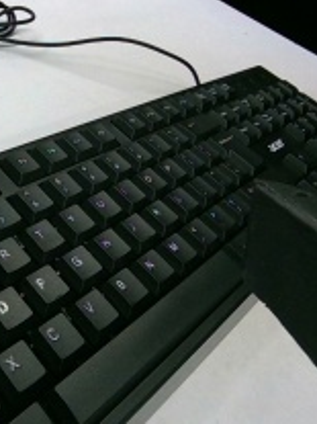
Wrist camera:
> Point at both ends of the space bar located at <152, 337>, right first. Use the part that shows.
<236, 264> and <65, 413>
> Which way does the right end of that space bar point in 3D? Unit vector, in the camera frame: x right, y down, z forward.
(0.59, -0.36, 0.72)
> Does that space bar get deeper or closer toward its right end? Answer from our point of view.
Deeper
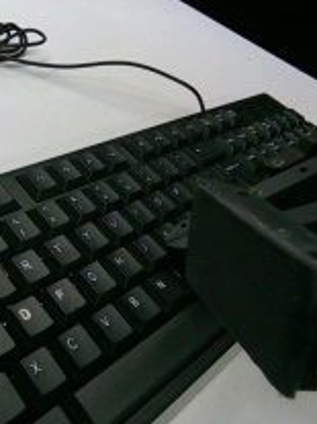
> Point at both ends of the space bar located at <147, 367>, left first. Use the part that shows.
<80, 419> and <212, 315>
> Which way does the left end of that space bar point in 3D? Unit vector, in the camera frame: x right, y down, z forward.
(-0.58, 0.29, -0.76)
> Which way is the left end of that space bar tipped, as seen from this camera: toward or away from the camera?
Toward
